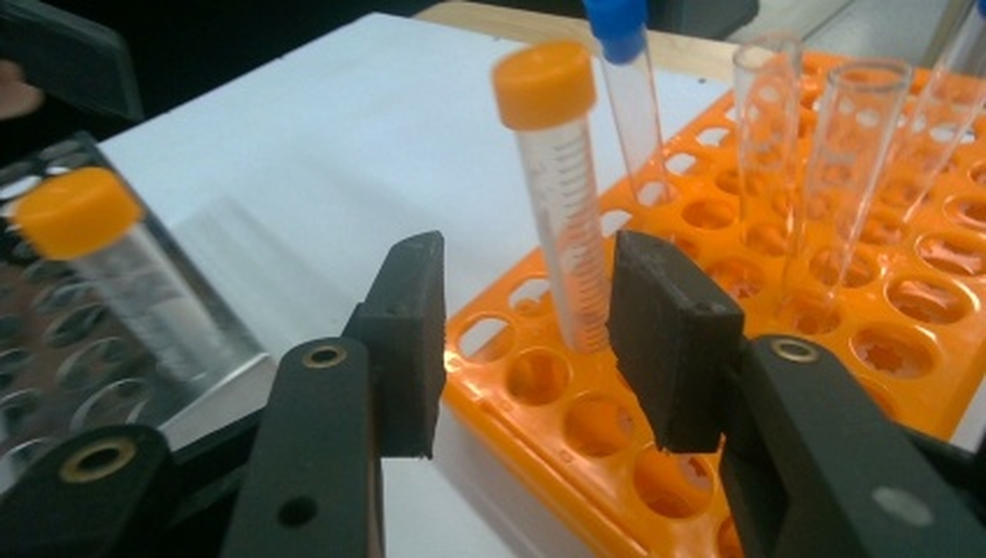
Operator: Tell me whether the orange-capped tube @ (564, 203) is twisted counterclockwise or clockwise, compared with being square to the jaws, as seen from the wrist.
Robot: counterclockwise
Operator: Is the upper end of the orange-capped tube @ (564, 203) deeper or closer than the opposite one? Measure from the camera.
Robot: closer
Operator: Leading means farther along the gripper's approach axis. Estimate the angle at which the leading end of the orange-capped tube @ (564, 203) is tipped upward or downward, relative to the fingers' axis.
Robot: downward by 64°
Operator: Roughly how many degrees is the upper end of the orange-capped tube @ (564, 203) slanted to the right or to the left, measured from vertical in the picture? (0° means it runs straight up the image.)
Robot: to the left by 10°
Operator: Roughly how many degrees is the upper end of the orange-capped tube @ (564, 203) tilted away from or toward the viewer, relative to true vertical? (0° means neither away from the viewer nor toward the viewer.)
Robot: away from the viewer by 2°
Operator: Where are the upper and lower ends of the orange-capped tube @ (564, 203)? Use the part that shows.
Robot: (535, 46) and (590, 352)
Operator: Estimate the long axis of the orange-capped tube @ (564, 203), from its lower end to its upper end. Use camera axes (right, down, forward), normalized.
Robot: x=-0.24, y=-0.70, z=-0.67
